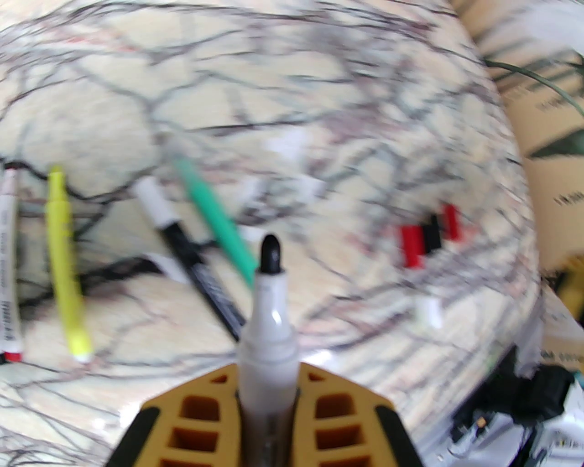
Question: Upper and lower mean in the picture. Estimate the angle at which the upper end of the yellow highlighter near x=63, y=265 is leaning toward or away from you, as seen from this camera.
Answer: 3° away from me.

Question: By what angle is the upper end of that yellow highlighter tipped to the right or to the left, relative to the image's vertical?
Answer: 8° to the left.

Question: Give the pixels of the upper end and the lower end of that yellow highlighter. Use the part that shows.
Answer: x=57, y=166 and x=85, y=363

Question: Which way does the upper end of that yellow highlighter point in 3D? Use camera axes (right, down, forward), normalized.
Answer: (-0.18, -0.98, 0.04)

